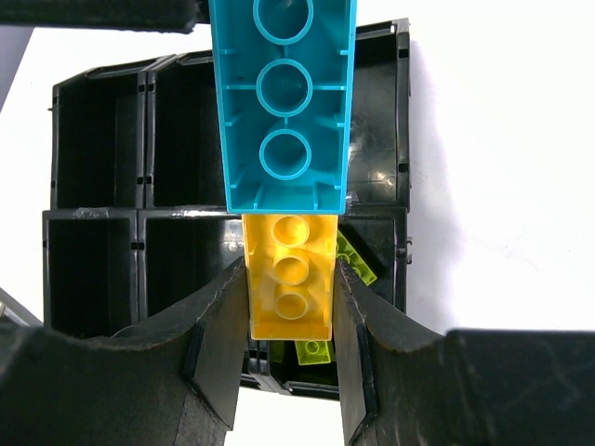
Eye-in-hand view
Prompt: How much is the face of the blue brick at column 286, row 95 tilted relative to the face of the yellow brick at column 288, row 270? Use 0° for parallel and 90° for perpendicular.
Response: 6 degrees

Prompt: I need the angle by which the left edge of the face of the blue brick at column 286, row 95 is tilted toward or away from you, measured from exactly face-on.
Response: 3 degrees away

